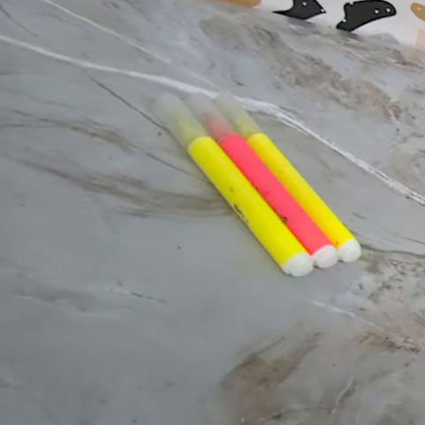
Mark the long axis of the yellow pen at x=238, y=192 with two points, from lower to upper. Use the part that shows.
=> x=306, y=274 and x=158, y=97
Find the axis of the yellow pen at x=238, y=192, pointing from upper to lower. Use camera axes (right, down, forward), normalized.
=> [0.42, 0.65, -0.63]
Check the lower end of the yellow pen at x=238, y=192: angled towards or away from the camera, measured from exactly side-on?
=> towards the camera
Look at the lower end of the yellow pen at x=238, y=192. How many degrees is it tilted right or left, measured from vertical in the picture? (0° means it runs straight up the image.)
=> right by 40°
